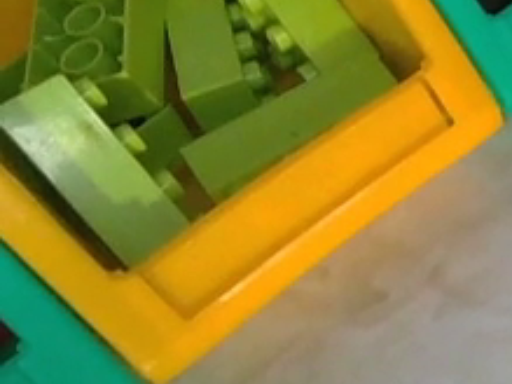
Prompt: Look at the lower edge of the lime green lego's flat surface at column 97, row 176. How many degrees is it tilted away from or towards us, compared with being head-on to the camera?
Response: Towards us by 1 degree.

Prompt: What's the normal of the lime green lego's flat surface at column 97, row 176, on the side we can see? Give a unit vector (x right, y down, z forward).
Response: x=0.16, y=-0.01, z=-0.99

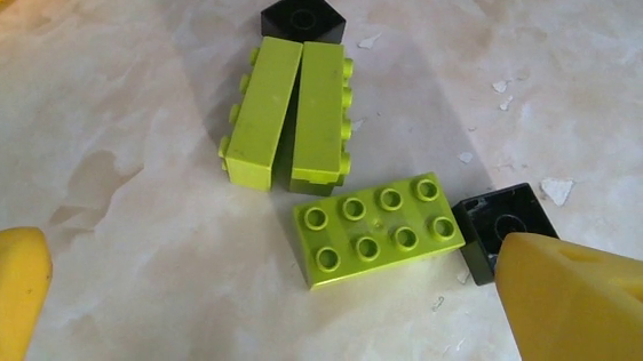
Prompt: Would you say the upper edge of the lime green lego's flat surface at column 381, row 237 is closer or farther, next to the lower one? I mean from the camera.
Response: Farther.

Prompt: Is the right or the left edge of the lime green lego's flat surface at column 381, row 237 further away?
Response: The right edge.

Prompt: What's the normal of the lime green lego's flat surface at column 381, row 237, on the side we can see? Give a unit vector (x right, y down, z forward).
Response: x=0.11, y=-0.35, z=-0.93

